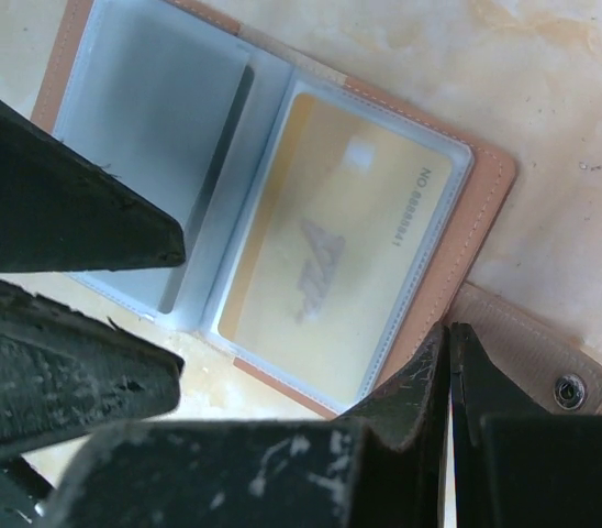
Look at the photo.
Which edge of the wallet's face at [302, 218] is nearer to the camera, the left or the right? the right edge
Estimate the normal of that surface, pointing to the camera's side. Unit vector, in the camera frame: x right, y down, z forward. [-0.45, 0.17, -0.88]
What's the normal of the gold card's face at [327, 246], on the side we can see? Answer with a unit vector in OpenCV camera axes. [-0.49, 0.14, -0.86]
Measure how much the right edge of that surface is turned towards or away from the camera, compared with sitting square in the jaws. 11° towards the camera
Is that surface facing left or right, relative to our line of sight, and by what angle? 27° left
